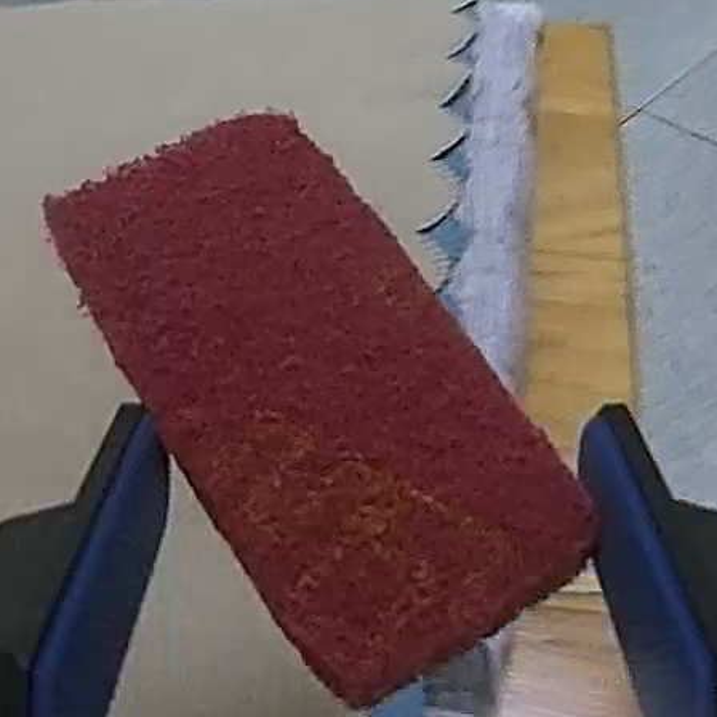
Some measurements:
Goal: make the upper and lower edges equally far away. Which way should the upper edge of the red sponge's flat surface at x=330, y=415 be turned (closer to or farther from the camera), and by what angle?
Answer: Turn it 26 deg closer to the camera
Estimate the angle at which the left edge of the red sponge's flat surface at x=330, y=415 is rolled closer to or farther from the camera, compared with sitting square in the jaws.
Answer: 1 deg farther
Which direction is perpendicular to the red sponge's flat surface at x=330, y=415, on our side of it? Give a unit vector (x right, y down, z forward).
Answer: x=-0.03, y=-0.49, z=-0.87
